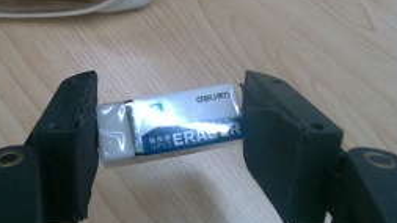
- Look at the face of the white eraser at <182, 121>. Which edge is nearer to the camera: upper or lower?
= Lower
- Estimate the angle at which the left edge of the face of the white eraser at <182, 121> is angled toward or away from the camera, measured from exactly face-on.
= Toward by 9°
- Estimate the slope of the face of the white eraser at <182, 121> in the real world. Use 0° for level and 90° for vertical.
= 15°
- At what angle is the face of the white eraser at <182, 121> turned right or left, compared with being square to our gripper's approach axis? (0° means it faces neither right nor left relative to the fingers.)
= Right by 2°
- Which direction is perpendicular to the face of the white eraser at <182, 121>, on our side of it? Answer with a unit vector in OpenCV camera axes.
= [0.20, -0.20, -0.96]
